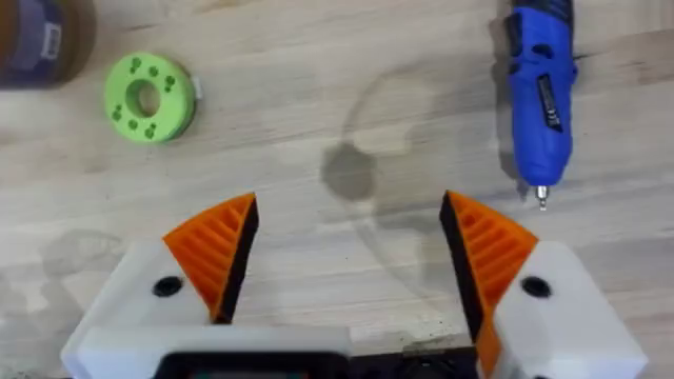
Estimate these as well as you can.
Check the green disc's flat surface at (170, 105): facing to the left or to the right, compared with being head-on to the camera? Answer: left
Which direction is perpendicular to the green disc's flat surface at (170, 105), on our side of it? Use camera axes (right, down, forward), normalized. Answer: x=-0.13, y=0.18, z=-0.97
